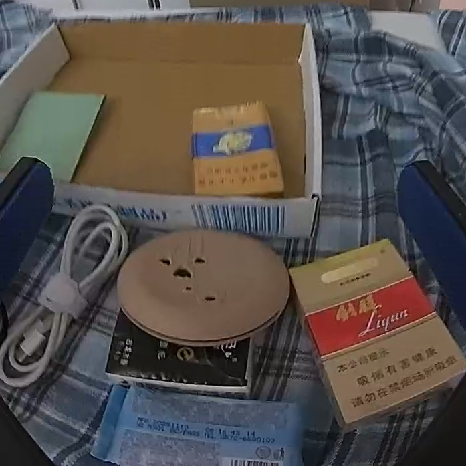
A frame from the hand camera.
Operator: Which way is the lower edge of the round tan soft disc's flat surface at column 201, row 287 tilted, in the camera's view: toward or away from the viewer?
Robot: toward the viewer
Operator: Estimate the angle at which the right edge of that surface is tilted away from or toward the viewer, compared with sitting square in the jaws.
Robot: toward the viewer by 2°
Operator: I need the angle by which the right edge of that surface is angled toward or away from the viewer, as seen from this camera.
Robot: toward the viewer by 4°
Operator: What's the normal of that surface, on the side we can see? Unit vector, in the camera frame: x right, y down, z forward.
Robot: (-0.01, -0.76, -0.65)
